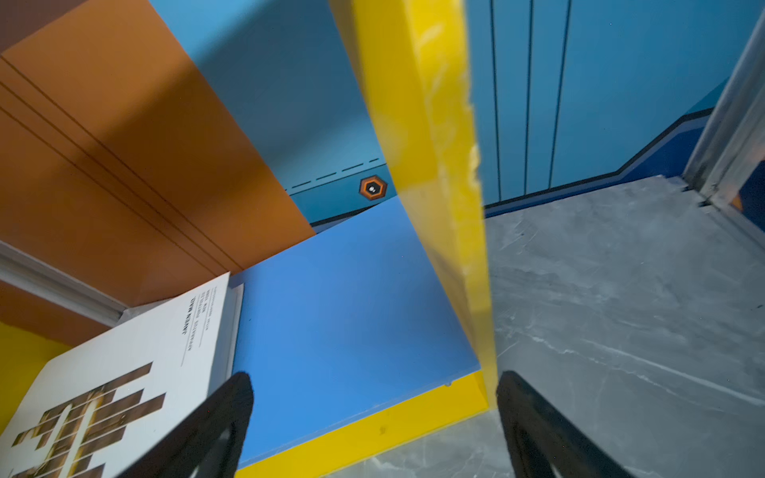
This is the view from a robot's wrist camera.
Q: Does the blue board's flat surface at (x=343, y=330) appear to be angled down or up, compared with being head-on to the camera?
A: up
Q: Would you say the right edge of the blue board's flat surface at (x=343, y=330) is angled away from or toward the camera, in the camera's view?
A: toward the camera
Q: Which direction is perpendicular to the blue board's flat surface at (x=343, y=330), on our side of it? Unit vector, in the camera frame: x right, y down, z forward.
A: x=-0.33, y=-0.62, z=-0.71
